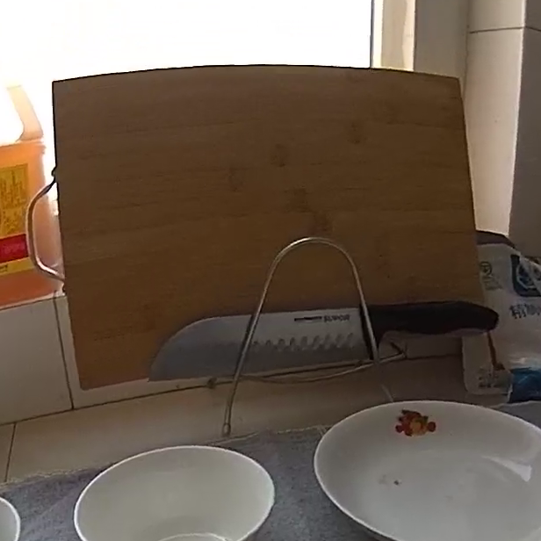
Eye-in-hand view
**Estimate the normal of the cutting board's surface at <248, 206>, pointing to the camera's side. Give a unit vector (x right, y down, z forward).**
[0.28, -0.10, -0.96]

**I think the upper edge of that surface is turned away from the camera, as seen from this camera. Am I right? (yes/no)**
yes

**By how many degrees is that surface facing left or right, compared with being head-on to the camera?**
right by 15 deg

